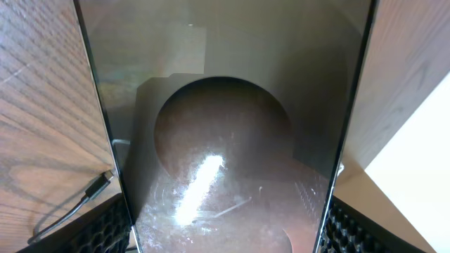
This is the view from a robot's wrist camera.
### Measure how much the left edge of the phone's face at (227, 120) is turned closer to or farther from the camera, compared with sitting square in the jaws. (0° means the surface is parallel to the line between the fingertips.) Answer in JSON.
{"direction": "none", "degrees": 0}

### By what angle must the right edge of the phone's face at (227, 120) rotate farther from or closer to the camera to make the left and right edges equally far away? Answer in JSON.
{"turn": "none", "degrees": 0}

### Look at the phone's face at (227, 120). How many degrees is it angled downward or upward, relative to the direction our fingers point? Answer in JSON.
{"direction": "up", "degrees": 4}

